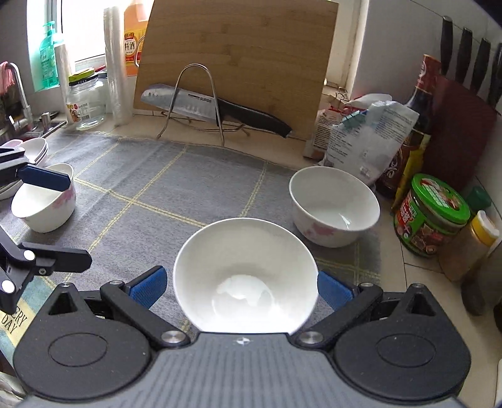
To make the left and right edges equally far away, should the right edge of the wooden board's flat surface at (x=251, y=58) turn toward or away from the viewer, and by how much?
turn it 15 deg away from the viewer

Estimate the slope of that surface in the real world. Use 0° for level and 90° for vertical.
70 deg

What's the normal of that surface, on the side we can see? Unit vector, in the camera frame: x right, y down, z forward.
[-0.25, 0.34, -0.91]

